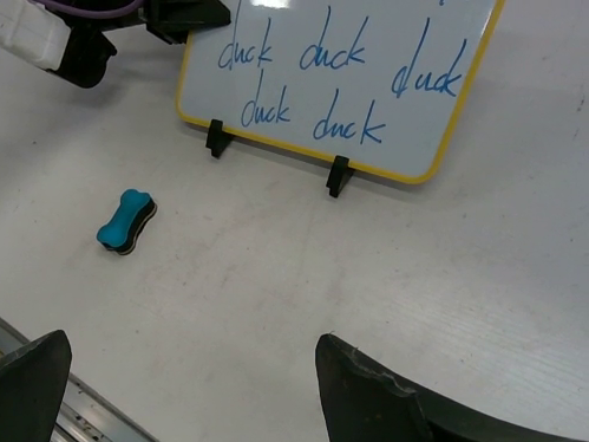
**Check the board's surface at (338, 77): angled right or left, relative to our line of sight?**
left

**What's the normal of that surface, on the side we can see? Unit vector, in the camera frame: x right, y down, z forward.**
[-0.40, 0.03, -0.92]

